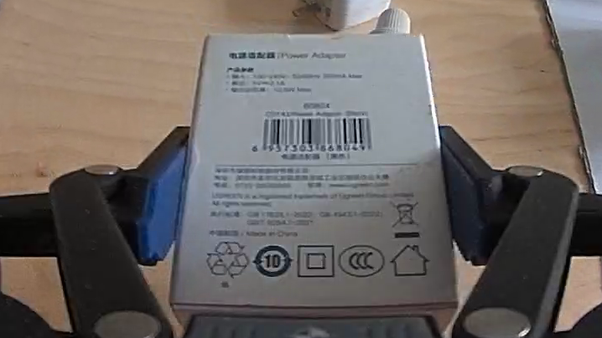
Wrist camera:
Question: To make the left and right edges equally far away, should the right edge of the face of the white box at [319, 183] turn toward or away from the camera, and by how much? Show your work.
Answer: Normal (right, down, forward): (-0.02, -0.49, -0.87)
Result: 0°

